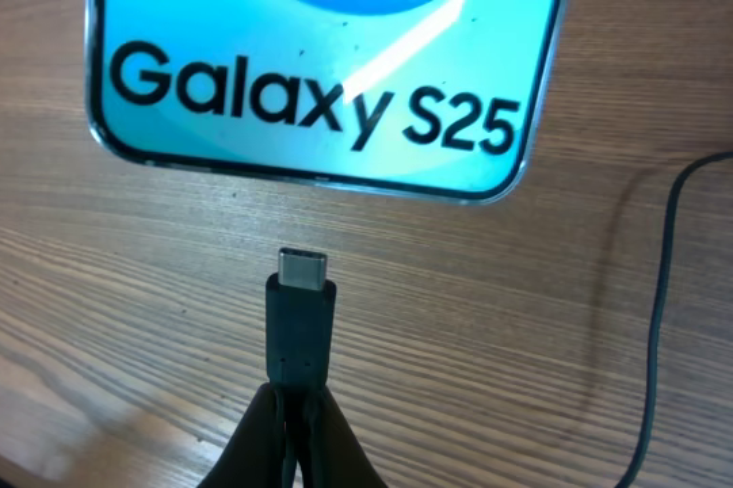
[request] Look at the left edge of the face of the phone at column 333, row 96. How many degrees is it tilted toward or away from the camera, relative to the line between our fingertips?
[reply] 2° away from the camera.
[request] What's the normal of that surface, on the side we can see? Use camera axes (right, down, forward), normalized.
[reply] (0.11, 0.30, -0.95)
